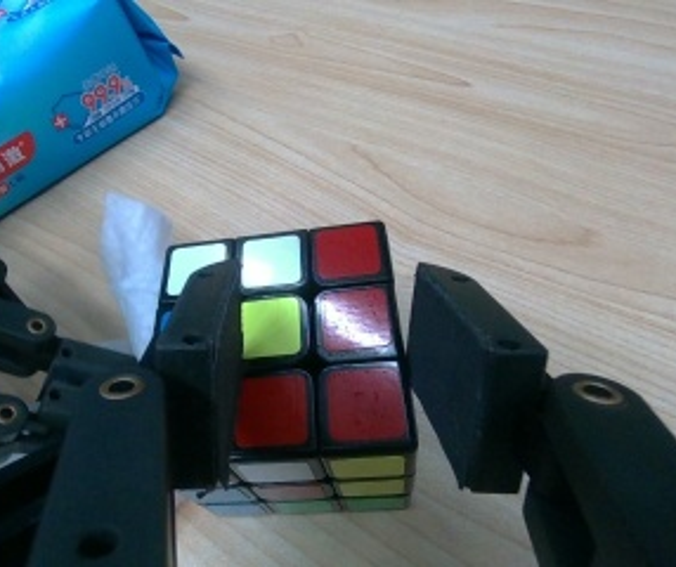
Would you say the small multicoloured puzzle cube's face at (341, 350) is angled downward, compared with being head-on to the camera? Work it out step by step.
Normal (right, down, forward): (-0.10, -0.50, -0.86)
Result: No

